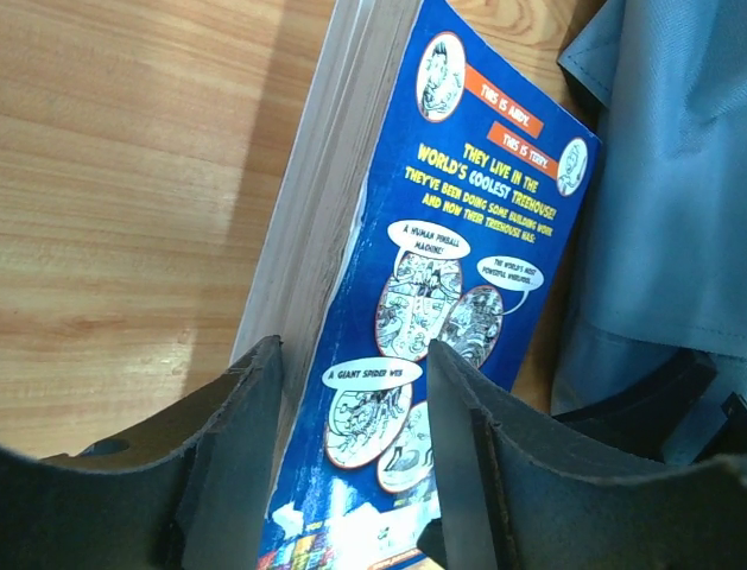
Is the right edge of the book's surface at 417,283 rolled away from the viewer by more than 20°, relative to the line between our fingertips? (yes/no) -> Yes.
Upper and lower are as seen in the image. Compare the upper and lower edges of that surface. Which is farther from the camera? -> The lower edge.
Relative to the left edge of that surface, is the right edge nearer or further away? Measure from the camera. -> Further away.
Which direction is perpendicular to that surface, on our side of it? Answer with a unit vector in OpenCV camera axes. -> (0.66, 0.31, -0.68)
